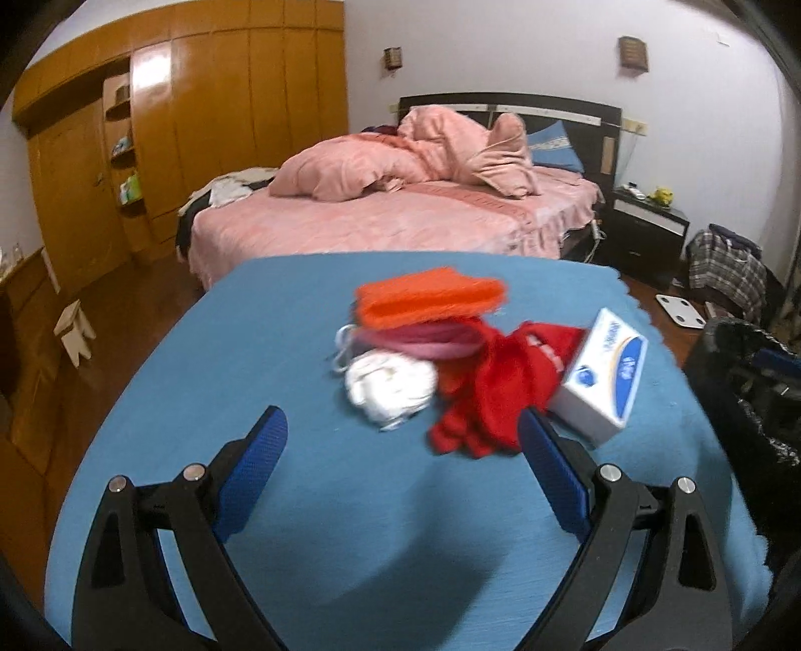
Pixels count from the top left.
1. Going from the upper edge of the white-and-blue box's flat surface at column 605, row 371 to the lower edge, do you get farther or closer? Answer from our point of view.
closer
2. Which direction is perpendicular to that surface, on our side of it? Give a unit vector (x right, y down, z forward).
(0.06, -0.64, -0.77)
